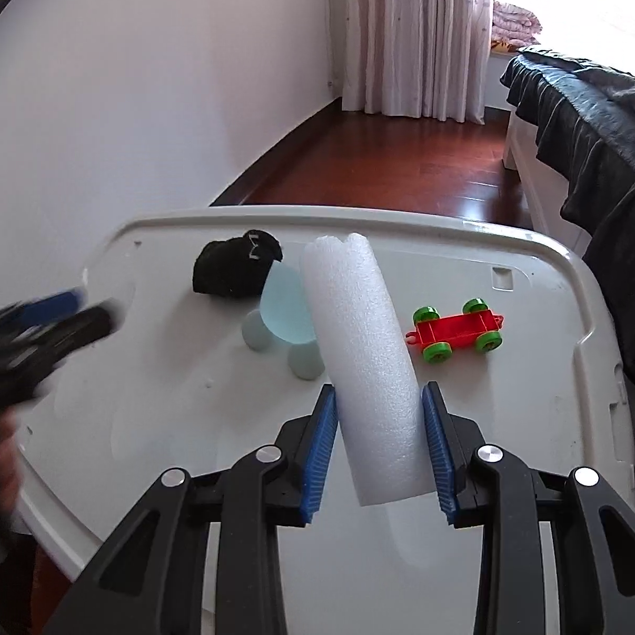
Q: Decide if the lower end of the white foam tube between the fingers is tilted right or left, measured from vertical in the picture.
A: Right
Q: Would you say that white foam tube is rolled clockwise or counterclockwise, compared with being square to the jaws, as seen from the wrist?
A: Counterclockwise
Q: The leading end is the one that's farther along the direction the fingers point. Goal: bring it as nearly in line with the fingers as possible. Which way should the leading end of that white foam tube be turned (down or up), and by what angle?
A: Turn it 50° down
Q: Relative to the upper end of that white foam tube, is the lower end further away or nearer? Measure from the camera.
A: Nearer
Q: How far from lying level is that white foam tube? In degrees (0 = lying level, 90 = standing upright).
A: 13°
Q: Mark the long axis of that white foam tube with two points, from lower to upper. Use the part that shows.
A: (400, 501) and (335, 234)
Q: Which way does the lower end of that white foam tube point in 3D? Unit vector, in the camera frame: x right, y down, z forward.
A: x=0.16, y=0.88, z=-0.45
